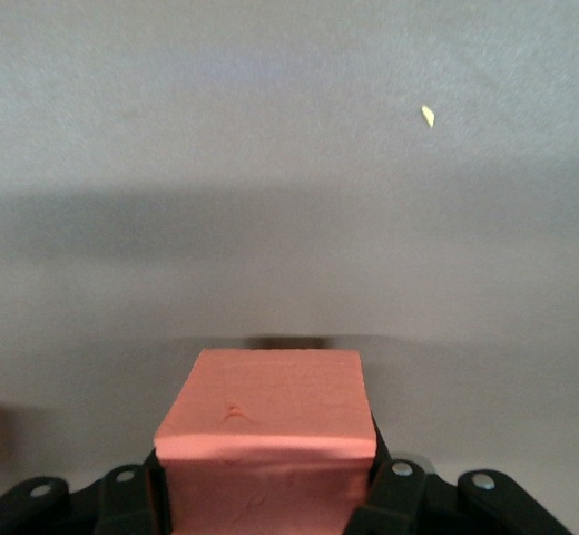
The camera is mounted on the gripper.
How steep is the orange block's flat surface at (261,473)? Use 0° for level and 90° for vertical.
2°.
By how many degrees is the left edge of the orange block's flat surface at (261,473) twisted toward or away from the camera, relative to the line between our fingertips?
1° away.
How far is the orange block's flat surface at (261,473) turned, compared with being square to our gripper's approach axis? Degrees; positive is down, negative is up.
7
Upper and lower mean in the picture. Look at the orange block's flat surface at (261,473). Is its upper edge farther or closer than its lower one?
Closer.
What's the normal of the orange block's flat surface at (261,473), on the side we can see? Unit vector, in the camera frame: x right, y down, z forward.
(-0.04, 0.23, -0.97)
